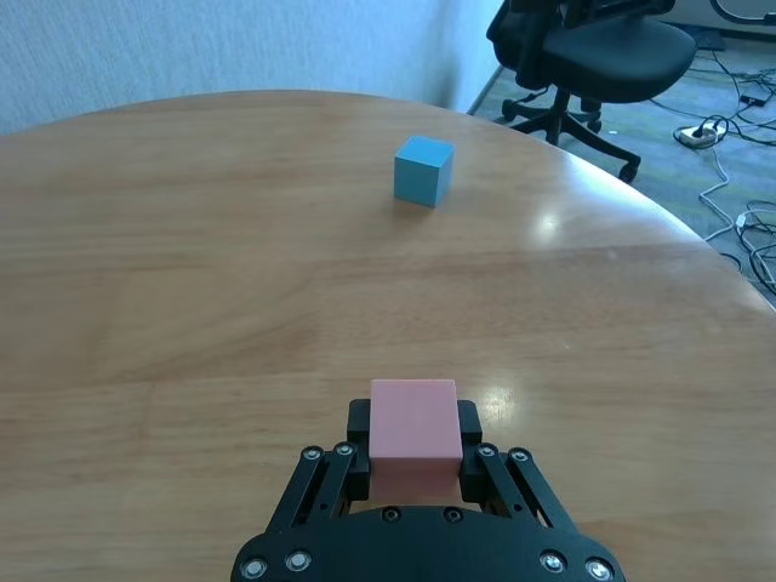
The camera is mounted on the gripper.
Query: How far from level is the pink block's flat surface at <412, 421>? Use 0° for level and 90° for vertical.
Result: 7 deg
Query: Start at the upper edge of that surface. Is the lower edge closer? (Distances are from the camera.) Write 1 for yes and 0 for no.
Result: 1
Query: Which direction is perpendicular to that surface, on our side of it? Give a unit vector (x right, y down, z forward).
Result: [-0.01, -0.78, -0.63]
